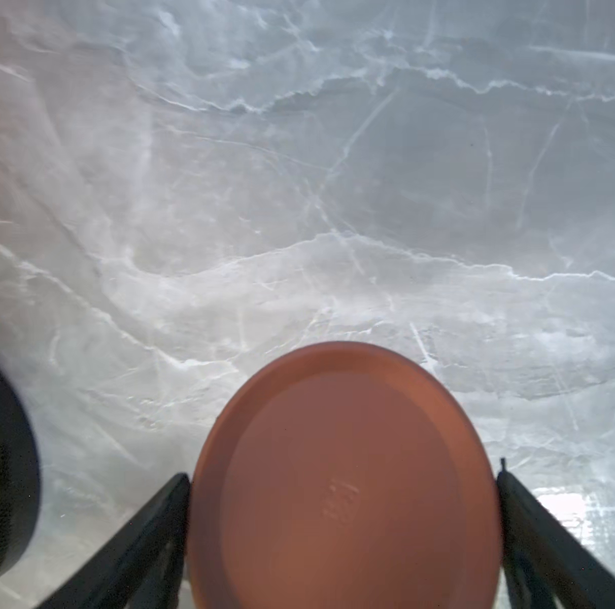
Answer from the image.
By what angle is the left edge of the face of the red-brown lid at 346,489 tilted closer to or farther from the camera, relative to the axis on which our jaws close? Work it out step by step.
Normal (right, down, forward): [-0.22, -0.09, -0.97]
Line between the fingertips: [0.99, 0.01, -0.11]
Result: Farther by 6°.
